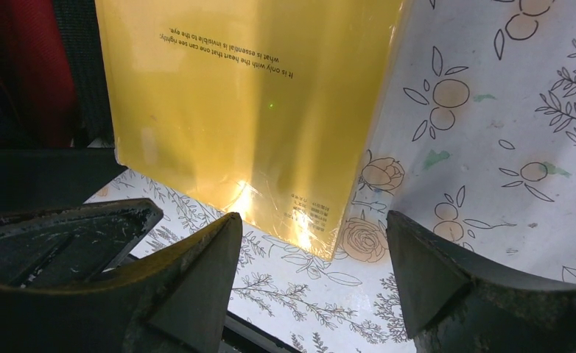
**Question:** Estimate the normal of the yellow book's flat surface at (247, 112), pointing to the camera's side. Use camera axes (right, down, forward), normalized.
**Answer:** [-0.47, 0.40, -0.79]

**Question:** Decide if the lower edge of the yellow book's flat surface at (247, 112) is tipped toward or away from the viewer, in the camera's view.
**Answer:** away

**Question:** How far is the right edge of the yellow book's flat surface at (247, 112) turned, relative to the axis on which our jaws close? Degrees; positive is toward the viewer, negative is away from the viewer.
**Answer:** 23

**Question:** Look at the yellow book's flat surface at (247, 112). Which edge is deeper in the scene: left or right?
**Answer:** left

